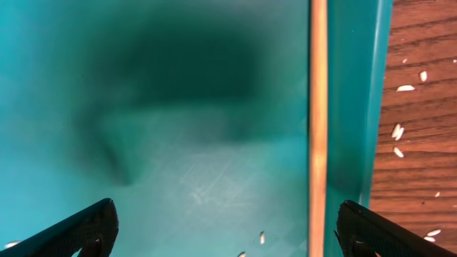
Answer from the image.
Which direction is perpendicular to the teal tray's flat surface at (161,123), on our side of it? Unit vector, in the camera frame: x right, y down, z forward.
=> x=0.04, y=0.36, z=-0.93
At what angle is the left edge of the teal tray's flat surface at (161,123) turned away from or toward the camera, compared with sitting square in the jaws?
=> Toward the camera by 2 degrees.
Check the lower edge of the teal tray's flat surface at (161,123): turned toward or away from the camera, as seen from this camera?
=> Away from the camera.
